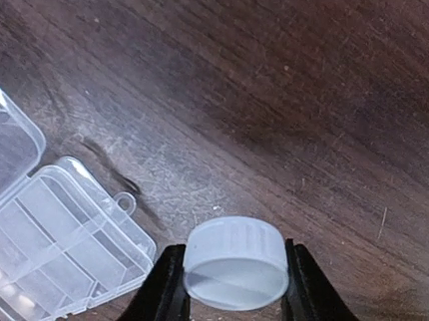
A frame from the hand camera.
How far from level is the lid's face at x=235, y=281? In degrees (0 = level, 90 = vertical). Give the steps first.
Normal (right, down, forward): x=-0.05, y=0.57, z=-0.82
Up: x=-0.06, y=0.41, z=-0.91
Result: 10 degrees
